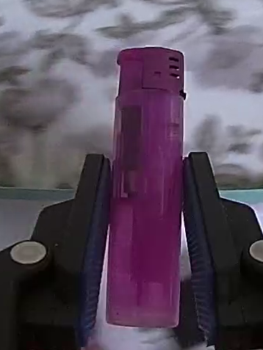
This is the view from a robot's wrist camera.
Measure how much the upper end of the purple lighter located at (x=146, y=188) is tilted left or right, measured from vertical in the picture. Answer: right by 2 degrees
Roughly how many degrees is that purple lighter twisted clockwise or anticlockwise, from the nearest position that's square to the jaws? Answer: clockwise by 3 degrees
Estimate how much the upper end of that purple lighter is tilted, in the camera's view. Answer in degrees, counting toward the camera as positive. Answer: -3
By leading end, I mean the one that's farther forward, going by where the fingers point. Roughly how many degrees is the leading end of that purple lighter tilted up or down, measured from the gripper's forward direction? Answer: up by 55 degrees
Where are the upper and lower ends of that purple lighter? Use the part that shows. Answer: (x=151, y=47) and (x=140, y=328)
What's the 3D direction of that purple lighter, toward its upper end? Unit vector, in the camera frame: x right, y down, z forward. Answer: x=0.05, y=-1.00, z=0.08
